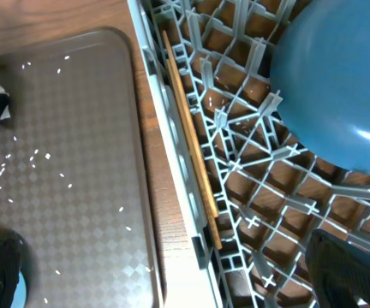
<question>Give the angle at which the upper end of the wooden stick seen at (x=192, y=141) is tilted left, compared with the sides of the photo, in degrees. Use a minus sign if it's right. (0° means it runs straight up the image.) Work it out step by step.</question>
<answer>Ends: upper (x=162, y=32); lower (x=221, y=248)
Result: 15</answer>
